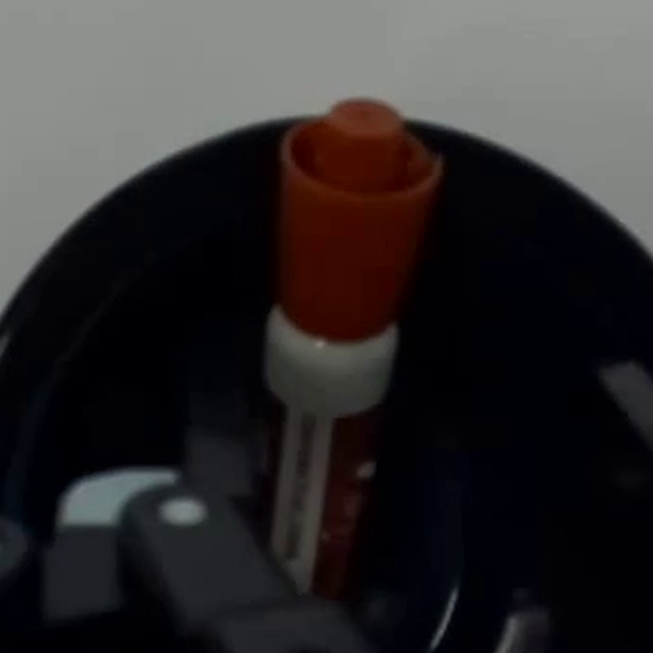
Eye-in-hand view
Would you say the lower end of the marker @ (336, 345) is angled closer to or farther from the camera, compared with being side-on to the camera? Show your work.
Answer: Ends: lower (301, 592); upper (371, 100)
Axis, upper to lower (right, down, forward): [-0.11, 0.81, 0.57]
Result: Farther from the camera
